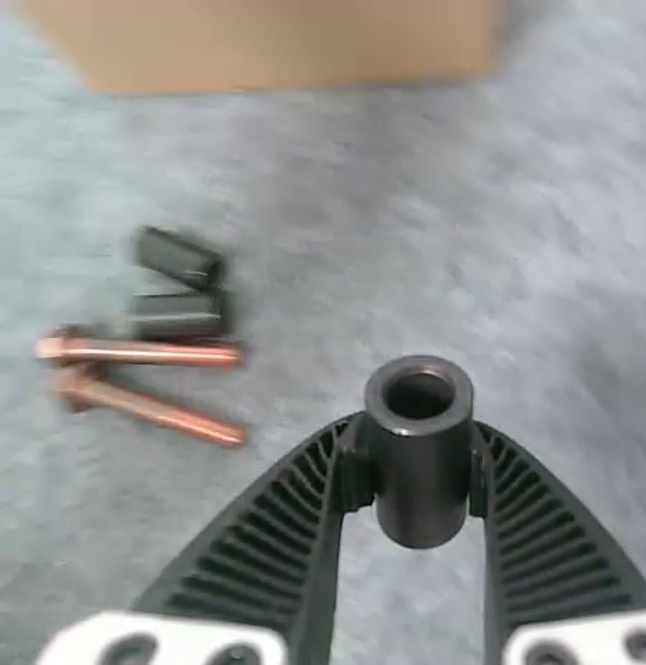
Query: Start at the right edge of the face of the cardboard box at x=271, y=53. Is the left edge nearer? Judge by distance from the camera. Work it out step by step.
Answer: Normal (right, down, forward): x=-0.07, y=0.96, z=-0.28
Result: no
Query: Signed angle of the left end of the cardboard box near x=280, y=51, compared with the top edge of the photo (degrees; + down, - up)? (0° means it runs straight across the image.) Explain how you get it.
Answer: Ends: left x=36, y=63; right x=493, y=43
Result: 3
